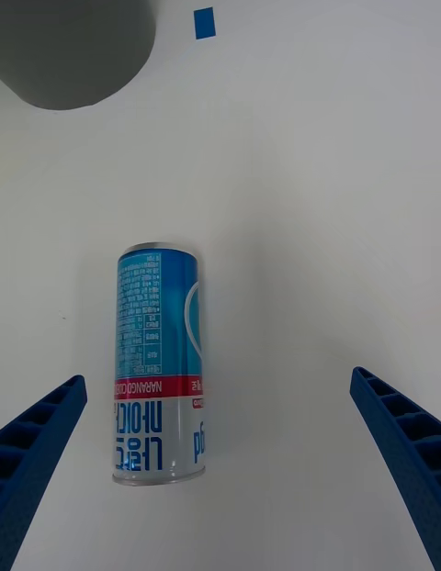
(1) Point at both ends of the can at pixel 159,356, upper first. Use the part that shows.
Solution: 153,242 and 165,483
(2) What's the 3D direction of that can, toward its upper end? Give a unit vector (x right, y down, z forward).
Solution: (-0.10, -0.95, 0.29)
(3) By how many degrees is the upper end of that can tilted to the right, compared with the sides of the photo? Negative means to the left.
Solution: -3
